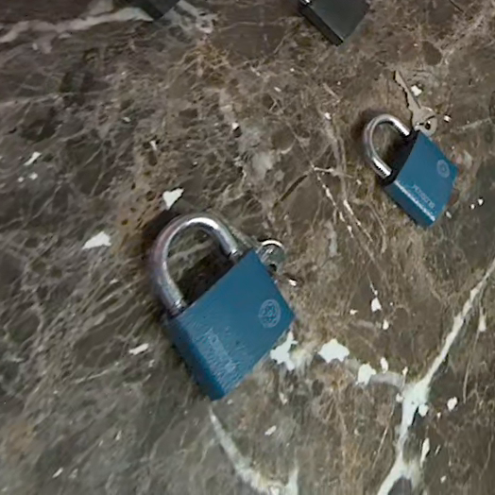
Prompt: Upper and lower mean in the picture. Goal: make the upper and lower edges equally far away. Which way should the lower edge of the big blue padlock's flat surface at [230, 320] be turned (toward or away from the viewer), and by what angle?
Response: Turn it 7 degrees away from the viewer.

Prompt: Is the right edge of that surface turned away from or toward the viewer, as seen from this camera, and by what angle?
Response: 28 degrees away.

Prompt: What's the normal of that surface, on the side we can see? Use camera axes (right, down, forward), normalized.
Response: x=0.48, y=-0.16, z=-0.86

